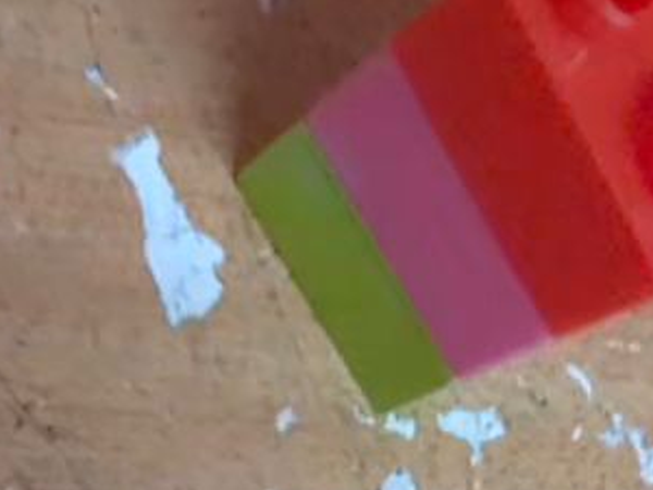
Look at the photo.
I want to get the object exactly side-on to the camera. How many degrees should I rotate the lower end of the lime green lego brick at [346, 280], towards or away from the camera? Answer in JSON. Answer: {"turn": "none", "degrees": 0}
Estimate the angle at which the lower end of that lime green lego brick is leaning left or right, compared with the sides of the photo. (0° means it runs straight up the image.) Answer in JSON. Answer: {"direction": "right", "degrees": 32}
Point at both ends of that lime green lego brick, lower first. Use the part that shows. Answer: [424, 404] and [264, 150]
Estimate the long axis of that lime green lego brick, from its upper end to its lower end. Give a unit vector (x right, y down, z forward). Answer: x=0.58, y=0.81, z=-0.02
